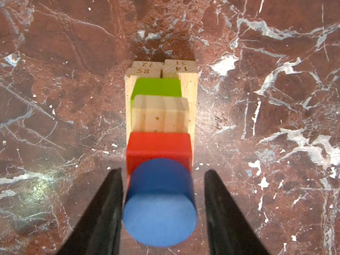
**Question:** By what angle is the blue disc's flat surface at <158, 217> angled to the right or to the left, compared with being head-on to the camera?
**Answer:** To the left by 4 degrees.

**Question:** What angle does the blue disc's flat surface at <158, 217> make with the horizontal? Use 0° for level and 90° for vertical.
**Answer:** 2 degrees.

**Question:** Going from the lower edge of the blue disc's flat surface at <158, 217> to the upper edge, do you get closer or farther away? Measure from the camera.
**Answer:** Closer.

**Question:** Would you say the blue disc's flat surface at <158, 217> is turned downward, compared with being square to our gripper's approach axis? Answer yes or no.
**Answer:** No.

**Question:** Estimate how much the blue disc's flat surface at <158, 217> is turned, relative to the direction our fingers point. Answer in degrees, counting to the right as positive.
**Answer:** -2

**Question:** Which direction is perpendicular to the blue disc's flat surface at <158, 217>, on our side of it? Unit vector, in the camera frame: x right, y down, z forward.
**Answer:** [-0.01, 0.54, -0.84]

